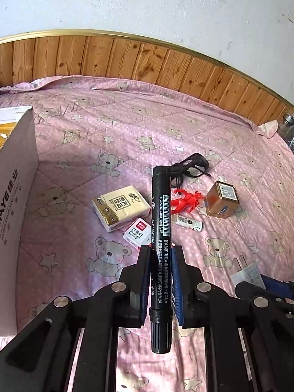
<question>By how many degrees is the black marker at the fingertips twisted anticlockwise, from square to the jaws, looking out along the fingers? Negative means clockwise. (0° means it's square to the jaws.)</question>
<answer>1</answer>
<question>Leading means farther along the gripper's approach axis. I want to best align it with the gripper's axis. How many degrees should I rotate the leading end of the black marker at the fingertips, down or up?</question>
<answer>Turn it down by 59°.</answer>
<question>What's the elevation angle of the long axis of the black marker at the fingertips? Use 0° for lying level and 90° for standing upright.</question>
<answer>21°.</answer>
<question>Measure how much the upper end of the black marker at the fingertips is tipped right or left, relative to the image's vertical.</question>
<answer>Left by 1°.</answer>
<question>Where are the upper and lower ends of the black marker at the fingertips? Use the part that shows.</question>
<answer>[160, 165] and [162, 354]</answer>
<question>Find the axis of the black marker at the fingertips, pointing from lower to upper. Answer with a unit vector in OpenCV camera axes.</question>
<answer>[0.01, -0.95, 0.31]</answer>
